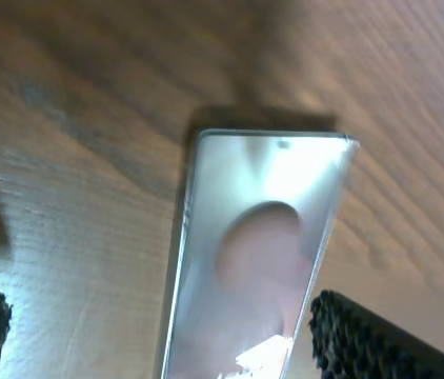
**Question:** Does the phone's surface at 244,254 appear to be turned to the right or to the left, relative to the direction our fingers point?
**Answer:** Right.

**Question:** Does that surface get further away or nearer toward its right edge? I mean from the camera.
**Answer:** Further away.

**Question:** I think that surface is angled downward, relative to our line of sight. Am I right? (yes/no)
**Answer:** Yes.

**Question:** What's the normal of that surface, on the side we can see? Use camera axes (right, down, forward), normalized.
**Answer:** (0.53, 0.37, -0.77)

